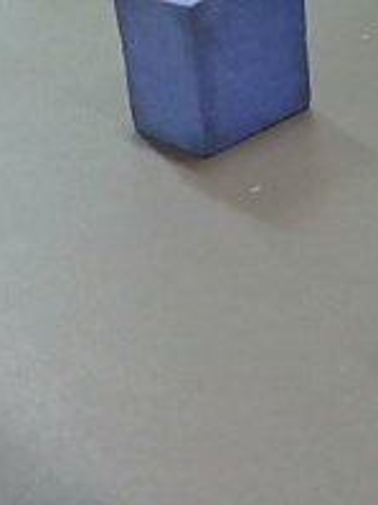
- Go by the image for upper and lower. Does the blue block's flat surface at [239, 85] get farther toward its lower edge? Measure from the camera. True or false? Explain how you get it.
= Normal (right, down, forward): x=0.58, y=0.30, z=-0.76
Result: true
